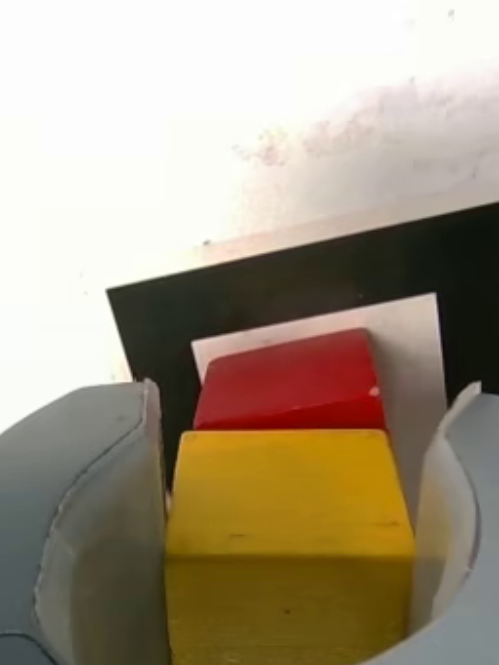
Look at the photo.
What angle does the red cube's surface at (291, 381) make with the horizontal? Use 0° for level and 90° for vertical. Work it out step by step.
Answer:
Normal (right, down, forward): [-0.19, -0.93, -0.31]
Up: [-0.04, 0.35, -0.94]
Result: 89 deg
